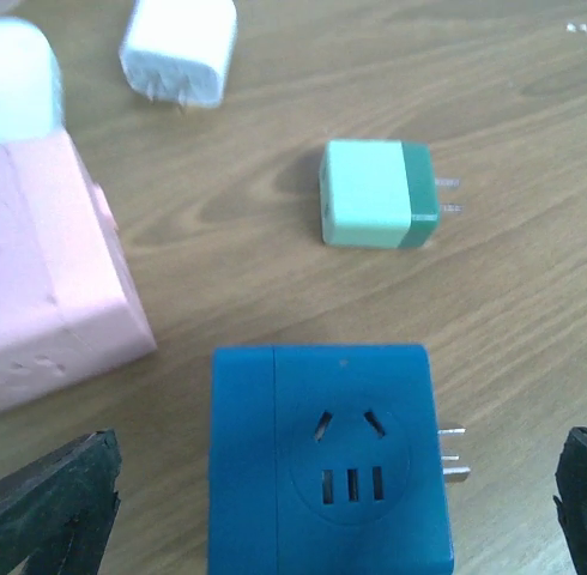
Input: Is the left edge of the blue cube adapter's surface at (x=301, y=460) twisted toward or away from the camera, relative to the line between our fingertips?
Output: Toward.
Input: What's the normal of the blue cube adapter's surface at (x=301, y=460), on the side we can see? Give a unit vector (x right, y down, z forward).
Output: [0.11, -0.39, -0.92]
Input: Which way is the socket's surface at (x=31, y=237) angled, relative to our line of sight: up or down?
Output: Up.
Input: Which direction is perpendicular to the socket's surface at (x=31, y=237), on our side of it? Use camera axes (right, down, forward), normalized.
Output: [0.16, -0.35, -0.92]
